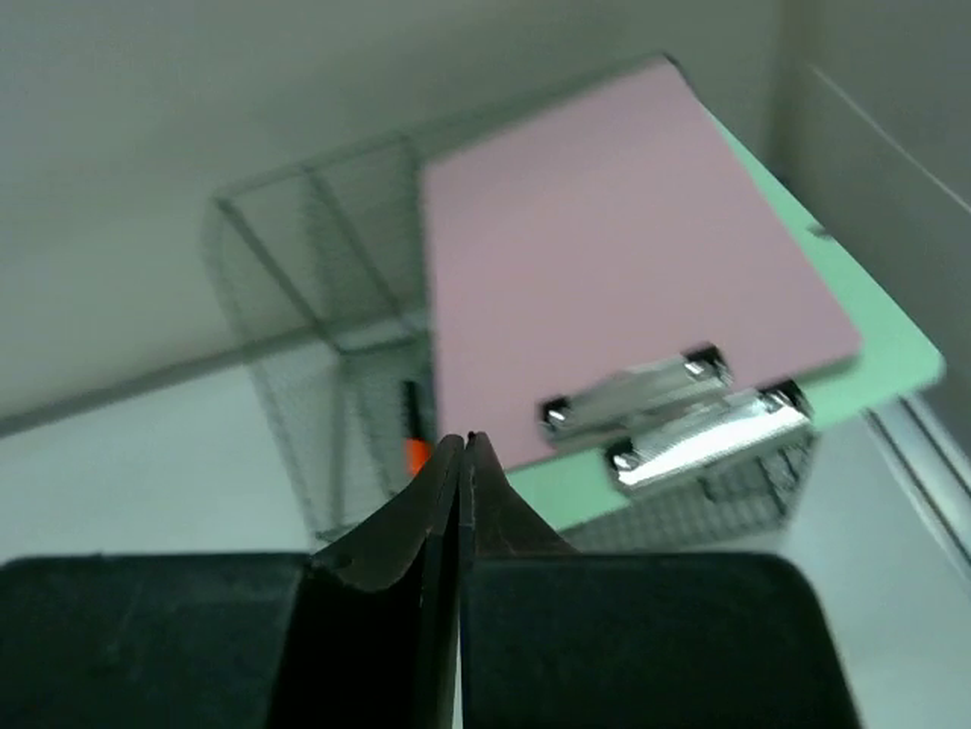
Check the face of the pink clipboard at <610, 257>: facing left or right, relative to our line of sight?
Left.
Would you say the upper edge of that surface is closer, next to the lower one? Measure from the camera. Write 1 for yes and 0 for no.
0
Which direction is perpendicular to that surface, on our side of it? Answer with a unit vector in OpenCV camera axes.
(-0.38, -0.57, -0.73)
